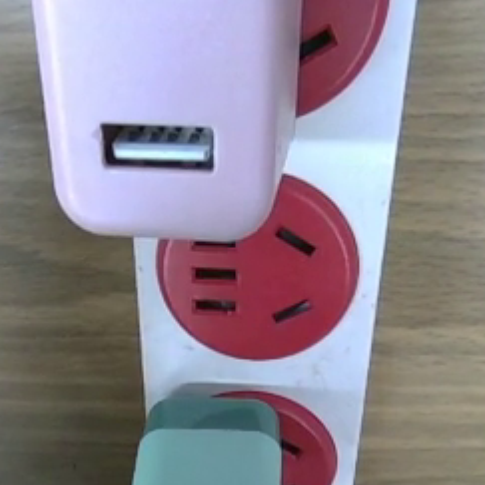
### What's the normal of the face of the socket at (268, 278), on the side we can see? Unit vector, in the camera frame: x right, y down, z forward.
(-0.15, 0.35, -0.92)

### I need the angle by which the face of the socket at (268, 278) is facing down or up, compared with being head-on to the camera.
23 deg down.

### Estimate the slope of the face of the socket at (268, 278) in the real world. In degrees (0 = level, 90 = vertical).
5 deg.

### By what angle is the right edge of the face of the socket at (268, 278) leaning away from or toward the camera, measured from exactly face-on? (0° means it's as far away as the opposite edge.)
8 deg toward.

